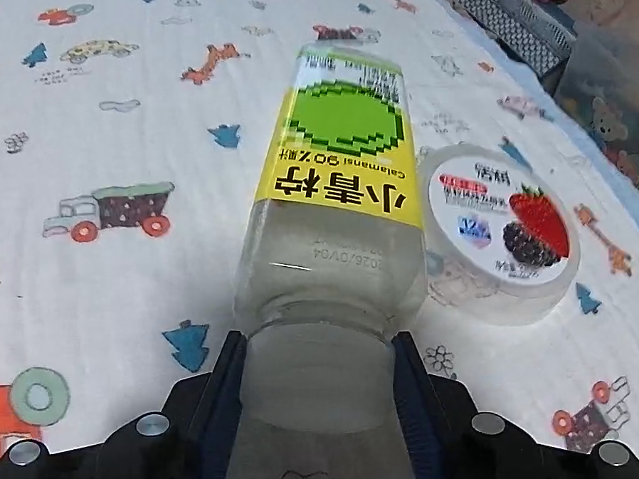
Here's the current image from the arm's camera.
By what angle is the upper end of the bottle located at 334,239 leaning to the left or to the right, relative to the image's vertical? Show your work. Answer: Ends: upper 358,47; lower 308,431
Result: Right by 8°
